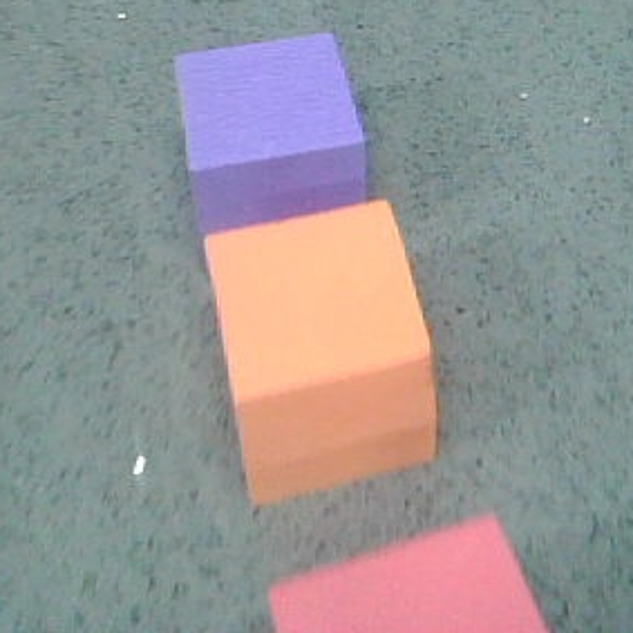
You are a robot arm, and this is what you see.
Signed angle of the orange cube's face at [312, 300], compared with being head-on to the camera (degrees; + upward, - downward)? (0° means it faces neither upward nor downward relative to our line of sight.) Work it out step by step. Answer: Normal (right, down, forward): x=-0.05, y=-0.56, z=-0.83
Result: 35
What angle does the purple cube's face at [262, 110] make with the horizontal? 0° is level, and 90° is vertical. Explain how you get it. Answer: Normal (right, down, forward): x=-0.04, y=-0.56, z=-0.82
Up: x=-0.05, y=-0.57, z=-0.82
Result: 0 deg
